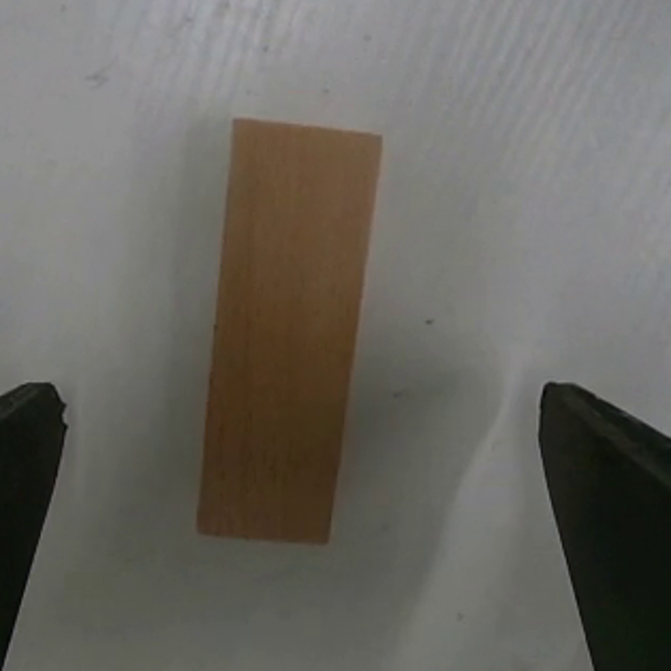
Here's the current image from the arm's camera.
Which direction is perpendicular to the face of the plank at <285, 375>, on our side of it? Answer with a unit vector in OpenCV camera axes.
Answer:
[0.08, 0.28, -0.96]
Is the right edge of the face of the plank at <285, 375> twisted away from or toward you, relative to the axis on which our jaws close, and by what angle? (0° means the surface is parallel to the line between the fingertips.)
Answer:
Away by 4°.
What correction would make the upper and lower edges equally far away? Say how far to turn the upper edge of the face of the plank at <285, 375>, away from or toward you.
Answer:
Turn it away from me by 19°.
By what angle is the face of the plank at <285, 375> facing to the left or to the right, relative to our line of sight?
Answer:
Right by 1°.
